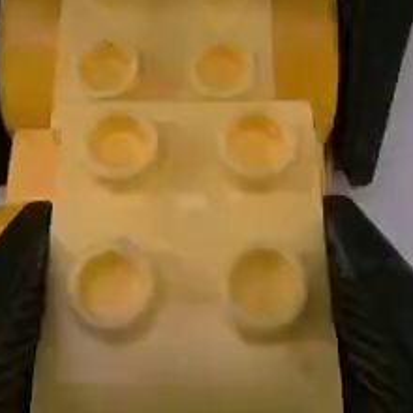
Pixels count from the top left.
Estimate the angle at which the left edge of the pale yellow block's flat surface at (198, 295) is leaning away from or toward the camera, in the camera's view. 0 degrees
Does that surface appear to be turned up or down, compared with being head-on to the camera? up
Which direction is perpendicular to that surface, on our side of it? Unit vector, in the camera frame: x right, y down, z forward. x=0.01, y=-0.28, z=-0.96
